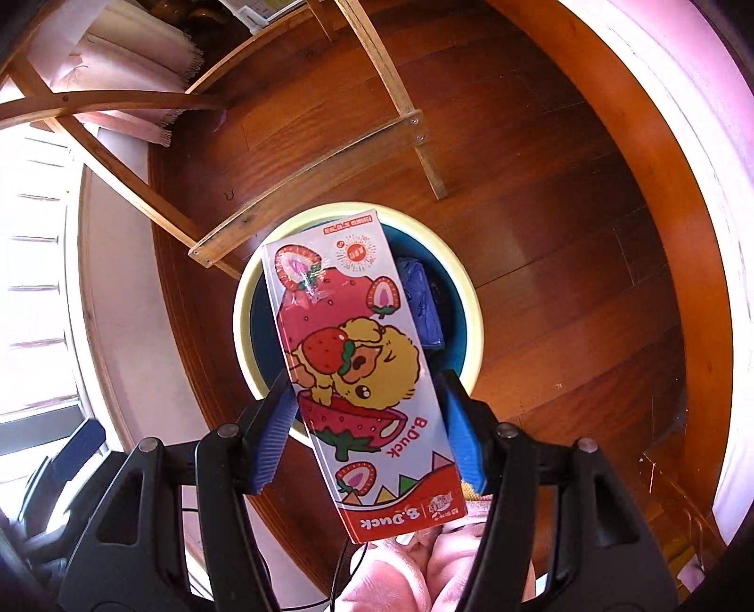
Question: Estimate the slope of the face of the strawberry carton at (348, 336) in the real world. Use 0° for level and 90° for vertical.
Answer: 17 deg

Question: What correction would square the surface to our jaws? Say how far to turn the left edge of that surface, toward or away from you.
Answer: Turn it toward me by 5 deg

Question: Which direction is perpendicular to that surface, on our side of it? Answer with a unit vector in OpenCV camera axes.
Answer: [-0.05, -0.16, -0.99]

